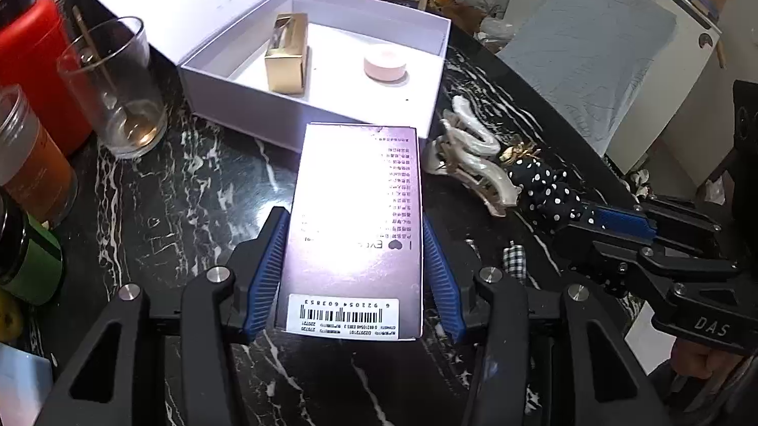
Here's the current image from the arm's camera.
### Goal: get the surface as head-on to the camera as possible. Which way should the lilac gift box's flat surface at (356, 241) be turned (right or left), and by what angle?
turn it 1 deg left

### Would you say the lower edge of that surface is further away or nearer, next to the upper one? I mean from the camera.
nearer

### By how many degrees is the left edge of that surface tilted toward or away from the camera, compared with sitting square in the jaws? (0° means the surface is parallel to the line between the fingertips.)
1 deg away

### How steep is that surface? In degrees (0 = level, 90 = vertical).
8 deg

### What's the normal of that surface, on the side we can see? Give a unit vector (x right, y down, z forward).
[0.07, -0.37, -0.93]

